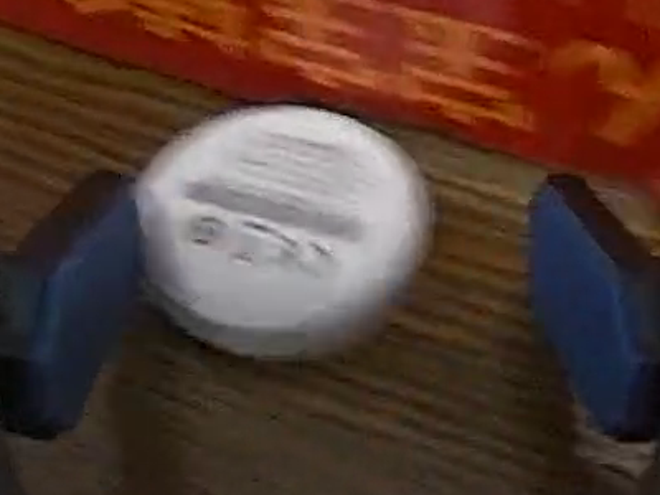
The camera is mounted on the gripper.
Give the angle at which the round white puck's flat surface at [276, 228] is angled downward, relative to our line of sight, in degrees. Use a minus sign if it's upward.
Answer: -34
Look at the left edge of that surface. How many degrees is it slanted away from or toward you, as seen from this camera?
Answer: away by 8°
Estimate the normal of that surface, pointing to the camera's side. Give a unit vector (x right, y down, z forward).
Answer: (-0.08, -0.54, -0.84)
